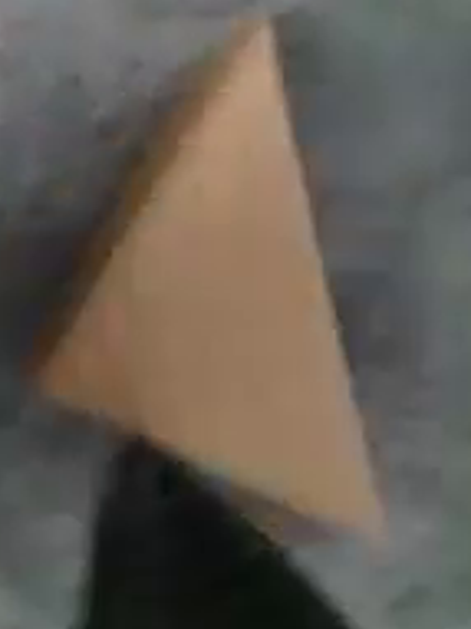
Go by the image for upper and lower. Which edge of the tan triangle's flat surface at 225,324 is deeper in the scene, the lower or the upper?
the lower edge
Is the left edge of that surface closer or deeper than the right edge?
closer
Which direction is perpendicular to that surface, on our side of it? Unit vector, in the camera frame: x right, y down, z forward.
x=0.25, y=0.43, z=-0.87
